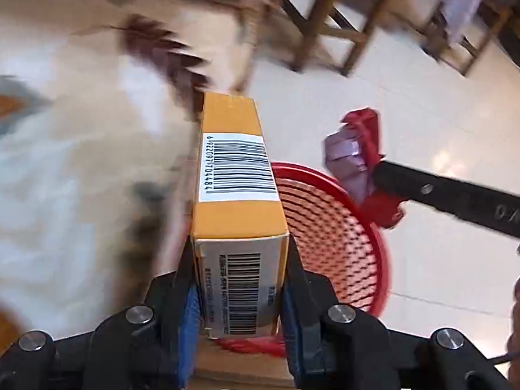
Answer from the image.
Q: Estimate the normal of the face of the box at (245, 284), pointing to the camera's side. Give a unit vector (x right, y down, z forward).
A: x=0.06, y=0.56, z=-0.83
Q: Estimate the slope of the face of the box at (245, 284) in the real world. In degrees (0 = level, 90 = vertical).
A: 68 deg
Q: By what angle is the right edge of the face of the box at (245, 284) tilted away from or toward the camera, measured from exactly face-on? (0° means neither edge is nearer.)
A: 2 deg away
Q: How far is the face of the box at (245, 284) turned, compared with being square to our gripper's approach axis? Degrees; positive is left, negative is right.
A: 0
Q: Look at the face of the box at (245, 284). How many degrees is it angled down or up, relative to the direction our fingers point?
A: 12 deg down
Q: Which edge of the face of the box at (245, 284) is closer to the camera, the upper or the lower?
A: upper
